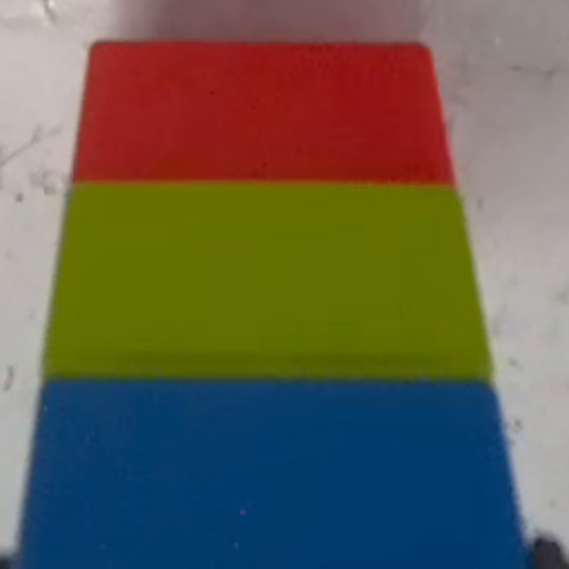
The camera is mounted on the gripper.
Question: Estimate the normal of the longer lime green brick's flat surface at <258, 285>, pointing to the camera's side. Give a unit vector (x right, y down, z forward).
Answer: x=0.02, y=-0.76, z=-0.65

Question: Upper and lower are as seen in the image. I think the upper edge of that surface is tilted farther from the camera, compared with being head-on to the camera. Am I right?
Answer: Yes

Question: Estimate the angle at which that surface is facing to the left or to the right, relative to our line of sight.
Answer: 1° right

